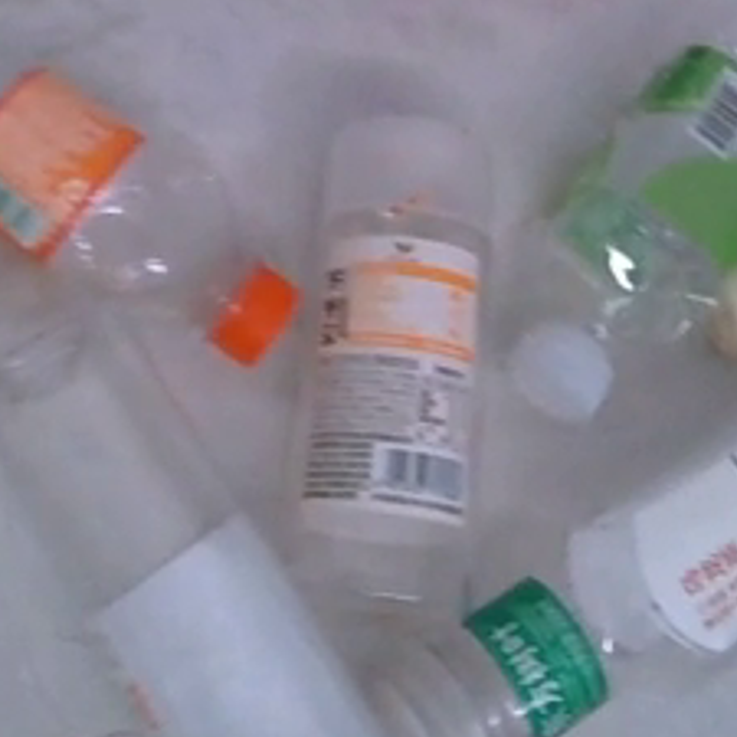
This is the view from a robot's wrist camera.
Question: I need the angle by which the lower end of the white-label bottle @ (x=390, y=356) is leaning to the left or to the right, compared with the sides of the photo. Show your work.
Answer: Ends: lower (x=381, y=617); upper (x=399, y=116)
Result: To the left by 2 degrees

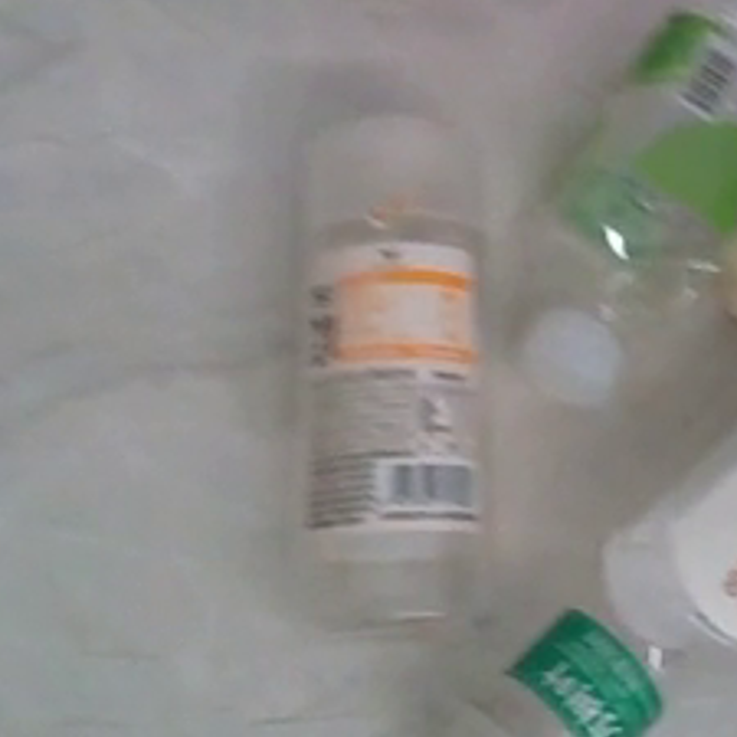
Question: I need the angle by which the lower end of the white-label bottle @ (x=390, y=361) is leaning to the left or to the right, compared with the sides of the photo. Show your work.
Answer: Ends: lower (x=389, y=621); upper (x=392, y=116)
Result: 0 degrees

